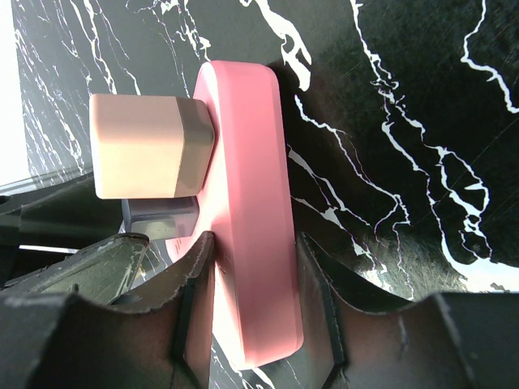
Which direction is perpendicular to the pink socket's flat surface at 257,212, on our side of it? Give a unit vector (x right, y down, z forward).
x=0.24, y=-0.01, z=-0.97
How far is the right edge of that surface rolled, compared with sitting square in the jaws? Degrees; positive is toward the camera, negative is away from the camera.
-15
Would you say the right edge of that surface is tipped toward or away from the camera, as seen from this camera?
Away.
